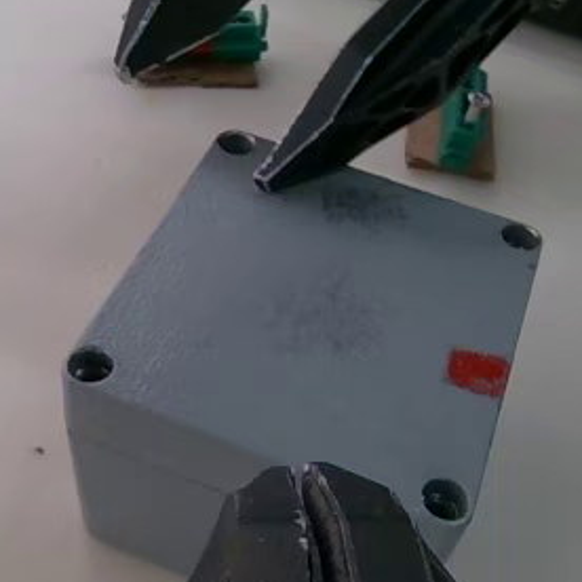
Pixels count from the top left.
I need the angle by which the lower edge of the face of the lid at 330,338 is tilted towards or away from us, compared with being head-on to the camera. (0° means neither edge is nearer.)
41° towards

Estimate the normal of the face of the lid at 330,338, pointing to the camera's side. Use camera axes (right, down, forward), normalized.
x=0.15, y=-0.69, z=-0.71

